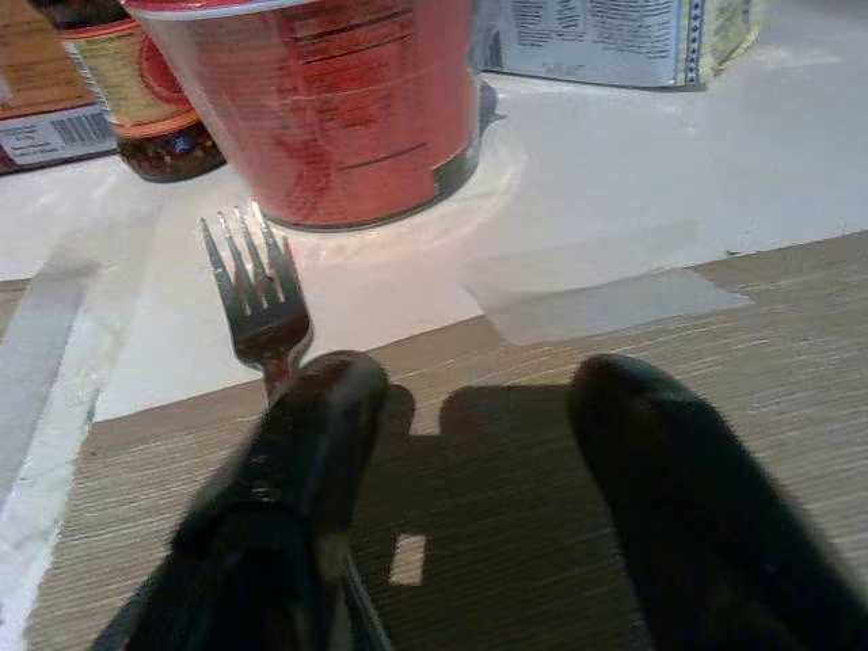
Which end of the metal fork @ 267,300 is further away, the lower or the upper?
The upper end

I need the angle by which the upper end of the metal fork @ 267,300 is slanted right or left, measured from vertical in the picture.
Left by 5 degrees

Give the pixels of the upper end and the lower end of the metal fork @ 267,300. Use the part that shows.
259,203 and 275,394

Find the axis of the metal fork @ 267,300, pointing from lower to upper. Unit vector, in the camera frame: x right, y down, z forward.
x=-0.27, y=-0.64, z=0.72

